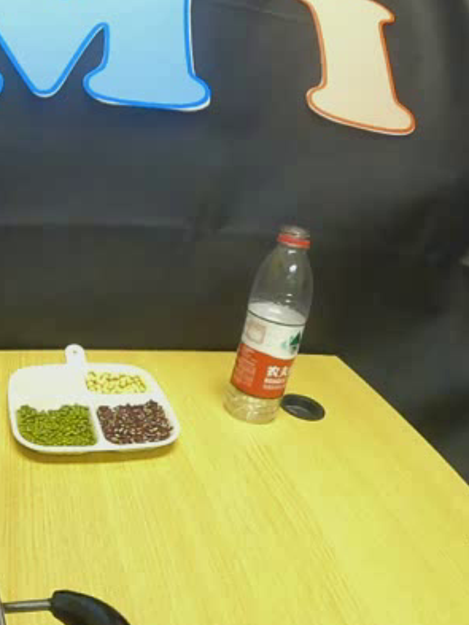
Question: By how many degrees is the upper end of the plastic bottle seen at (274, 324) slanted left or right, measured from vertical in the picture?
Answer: Right by 15 deg

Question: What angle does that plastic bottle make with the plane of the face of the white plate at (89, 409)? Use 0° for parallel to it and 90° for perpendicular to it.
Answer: 79 deg

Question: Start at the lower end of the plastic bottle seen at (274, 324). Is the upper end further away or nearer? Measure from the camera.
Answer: Nearer

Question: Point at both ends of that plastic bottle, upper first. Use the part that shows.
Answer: (296, 226) and (245, 421)

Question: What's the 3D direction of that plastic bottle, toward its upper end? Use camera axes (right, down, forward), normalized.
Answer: (0.22, -0.96, -0.17)

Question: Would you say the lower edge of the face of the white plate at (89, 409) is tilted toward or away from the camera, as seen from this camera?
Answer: Toward the camera

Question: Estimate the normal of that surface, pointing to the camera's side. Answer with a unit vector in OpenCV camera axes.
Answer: (0.19, -0.92, -0.35)

